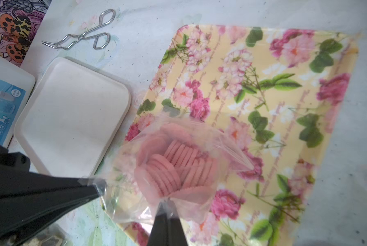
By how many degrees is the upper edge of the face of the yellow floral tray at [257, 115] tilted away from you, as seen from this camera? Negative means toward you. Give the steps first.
Normal (right, down, forward): x=-0.25, y=-0.30, z=-0.92
Result: 20
